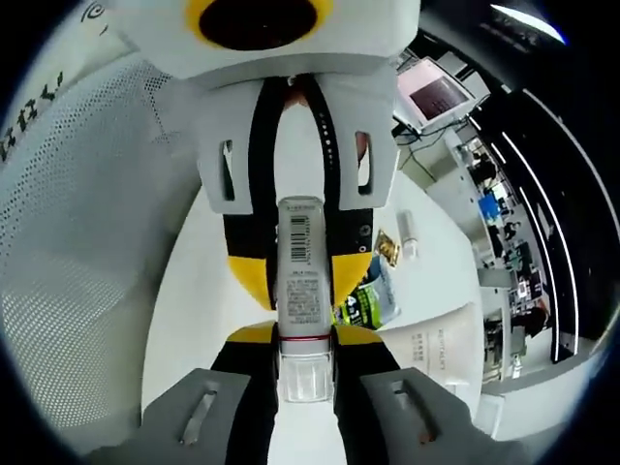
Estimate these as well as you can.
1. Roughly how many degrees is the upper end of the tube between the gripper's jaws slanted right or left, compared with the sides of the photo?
2° left
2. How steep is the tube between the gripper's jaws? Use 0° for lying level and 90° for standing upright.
7°
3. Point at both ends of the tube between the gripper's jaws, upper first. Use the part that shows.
(x=300, y=196) and (x=309, y=401)
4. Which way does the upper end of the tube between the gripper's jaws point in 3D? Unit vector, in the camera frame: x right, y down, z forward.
x=-0.05, y=-0.95, z=0.30
